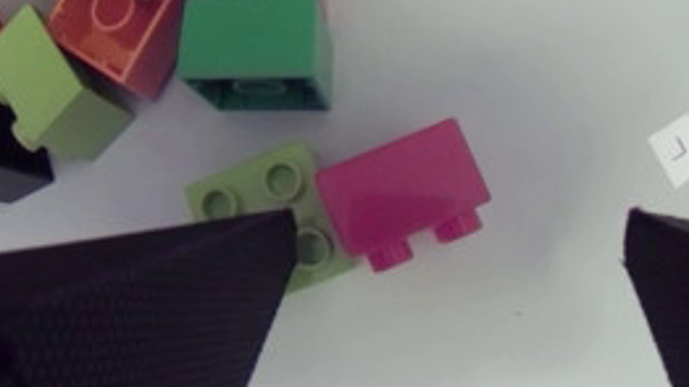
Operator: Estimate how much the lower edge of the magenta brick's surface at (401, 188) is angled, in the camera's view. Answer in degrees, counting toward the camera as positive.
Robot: 4
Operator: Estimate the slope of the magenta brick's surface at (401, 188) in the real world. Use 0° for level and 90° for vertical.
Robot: 3°
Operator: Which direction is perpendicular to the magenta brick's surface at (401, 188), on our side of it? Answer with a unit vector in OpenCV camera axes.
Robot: x=-0.07, y=-0.05, z=-1.00
